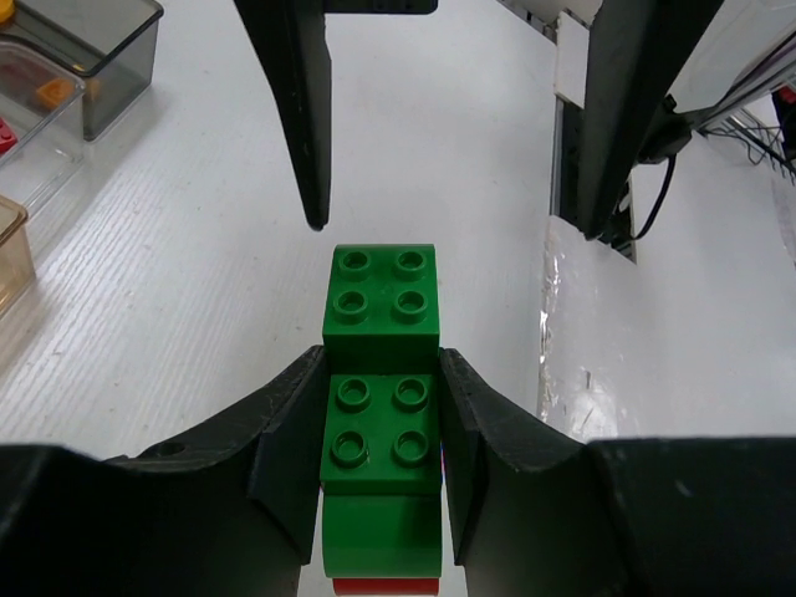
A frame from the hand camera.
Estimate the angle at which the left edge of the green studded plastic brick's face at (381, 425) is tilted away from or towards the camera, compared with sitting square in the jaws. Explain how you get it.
Normal (right, down, forward): [0.02, -0.64, -0.77]
Line between the fingertips: [1.00, -0.01, -0.01]
Result: 2 deg towards

